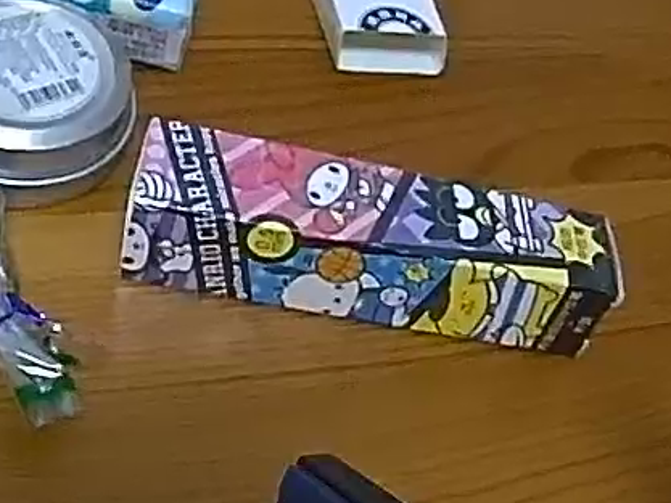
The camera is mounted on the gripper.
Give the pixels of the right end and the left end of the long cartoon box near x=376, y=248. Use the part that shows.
x=624, y=293 and x=126, y=203

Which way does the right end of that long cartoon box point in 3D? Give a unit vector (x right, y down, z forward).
x=0.96, y=0.17, z=0.21

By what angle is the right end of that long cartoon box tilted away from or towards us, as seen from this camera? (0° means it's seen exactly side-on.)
Away from us by 15°

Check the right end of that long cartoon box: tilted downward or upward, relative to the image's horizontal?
Downward

